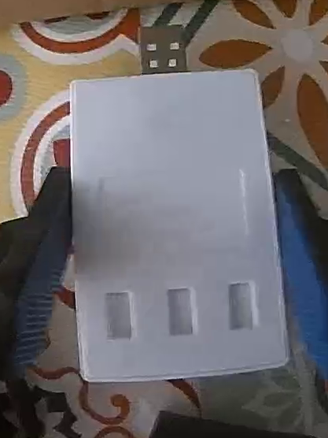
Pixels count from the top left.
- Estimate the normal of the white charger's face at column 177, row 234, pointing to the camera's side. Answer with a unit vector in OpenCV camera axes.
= [-0.01, -0.06, -1.00]
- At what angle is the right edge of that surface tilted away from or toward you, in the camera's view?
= 1° away.
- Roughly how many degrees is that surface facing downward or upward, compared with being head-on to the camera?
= 2° up.
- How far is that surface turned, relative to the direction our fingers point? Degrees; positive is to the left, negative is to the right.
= 0
